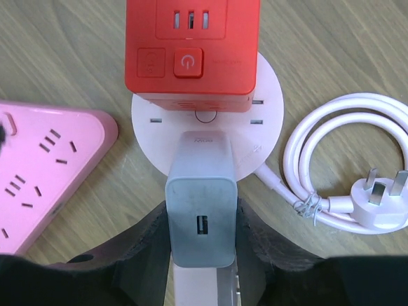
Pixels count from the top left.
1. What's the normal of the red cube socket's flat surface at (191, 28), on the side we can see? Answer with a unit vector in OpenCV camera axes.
[-0.12, 0.11, -0.99]
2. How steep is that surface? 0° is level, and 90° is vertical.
5°
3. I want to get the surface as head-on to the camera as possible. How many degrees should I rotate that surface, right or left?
Turn it 9° right
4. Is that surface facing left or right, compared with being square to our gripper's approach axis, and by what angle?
6° left
